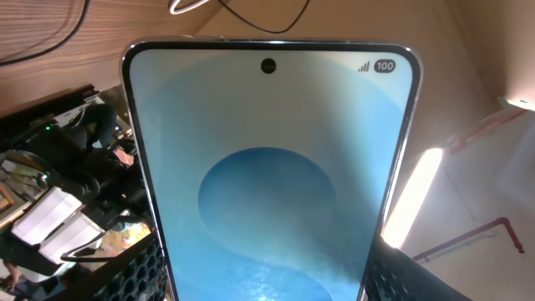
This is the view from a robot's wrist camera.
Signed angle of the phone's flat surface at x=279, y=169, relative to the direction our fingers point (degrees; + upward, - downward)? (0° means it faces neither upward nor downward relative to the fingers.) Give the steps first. Normal (right, down, forward): x=-0.03, y=0.42, z=-0.91
Fingers: x=0.00, y=-0.44, z=0.90
Result: 1
